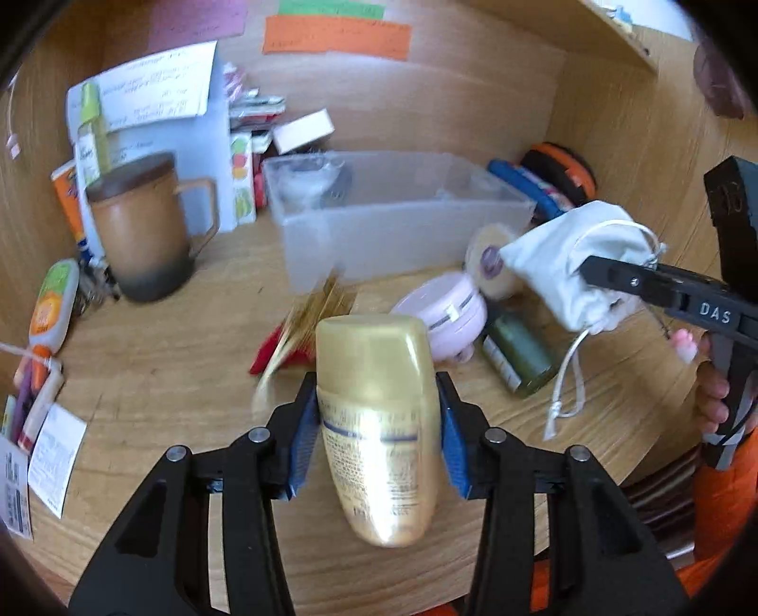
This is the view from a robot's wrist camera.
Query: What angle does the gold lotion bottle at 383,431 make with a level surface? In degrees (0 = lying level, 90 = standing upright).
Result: 47°.
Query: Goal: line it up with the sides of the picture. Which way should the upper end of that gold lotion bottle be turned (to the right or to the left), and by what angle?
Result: Turn it 4° to the right.
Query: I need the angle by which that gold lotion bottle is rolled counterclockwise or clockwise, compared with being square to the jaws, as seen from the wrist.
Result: 5° counterclockwise.
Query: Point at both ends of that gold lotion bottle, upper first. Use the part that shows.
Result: 374,313 and 392,547
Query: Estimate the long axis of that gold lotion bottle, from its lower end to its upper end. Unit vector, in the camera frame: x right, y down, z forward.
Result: [-0.07, -1.00, -0.02]
